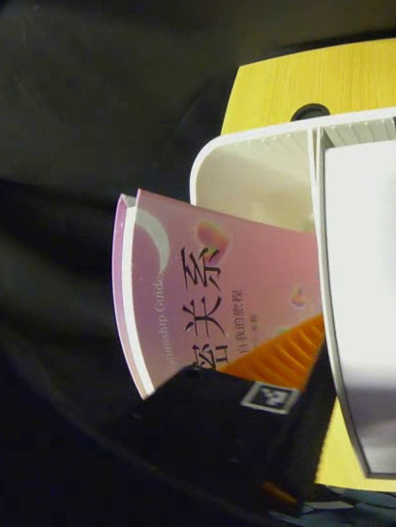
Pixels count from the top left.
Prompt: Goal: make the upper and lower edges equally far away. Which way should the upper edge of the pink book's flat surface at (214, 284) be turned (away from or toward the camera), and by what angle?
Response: turn it away from the camera by 5 deg

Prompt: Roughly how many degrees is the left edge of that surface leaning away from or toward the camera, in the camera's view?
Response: toward by 38 deg

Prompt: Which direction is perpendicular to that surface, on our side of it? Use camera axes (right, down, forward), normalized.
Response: [0.57, 0.03, -0.82]

